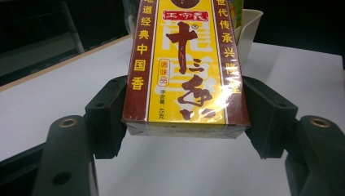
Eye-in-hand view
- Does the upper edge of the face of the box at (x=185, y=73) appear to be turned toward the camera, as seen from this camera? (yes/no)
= no
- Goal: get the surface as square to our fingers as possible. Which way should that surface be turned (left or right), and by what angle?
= turn it left by 3°
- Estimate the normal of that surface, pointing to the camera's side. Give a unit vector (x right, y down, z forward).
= [0.03, -0.44, -0.90]
